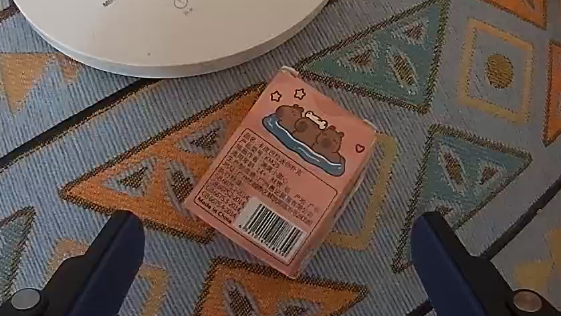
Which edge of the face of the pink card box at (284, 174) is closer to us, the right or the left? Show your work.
Normal (right, down, forward): (0.15, -0.13, -0.98)
Result: left
